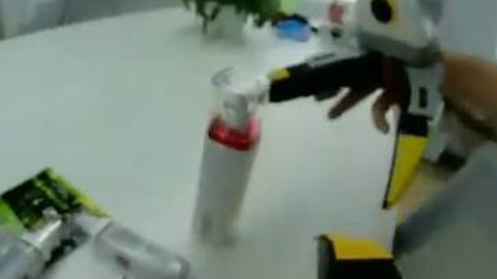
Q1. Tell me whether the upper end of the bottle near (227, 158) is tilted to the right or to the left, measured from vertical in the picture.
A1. To the right.

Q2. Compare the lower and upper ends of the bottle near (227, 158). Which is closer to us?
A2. The upper end.

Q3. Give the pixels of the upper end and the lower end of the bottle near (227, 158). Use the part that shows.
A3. (241, 70) and (208, 244)

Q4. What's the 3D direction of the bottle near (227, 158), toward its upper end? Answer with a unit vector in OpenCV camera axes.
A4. x=0.17, y=-0.86, z=-0.47

